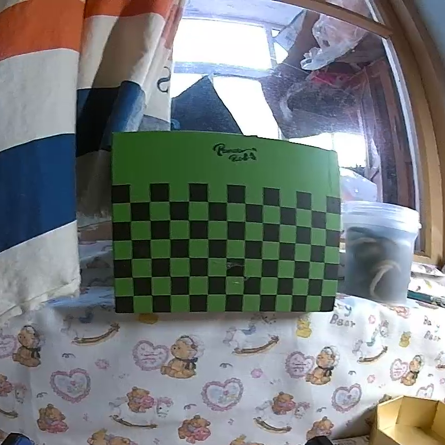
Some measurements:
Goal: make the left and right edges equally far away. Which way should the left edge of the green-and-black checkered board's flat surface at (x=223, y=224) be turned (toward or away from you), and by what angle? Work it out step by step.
Normal (right, down, forward): [0.21, -0.02, -0.98]
Result: turn it 12 degrees away from me
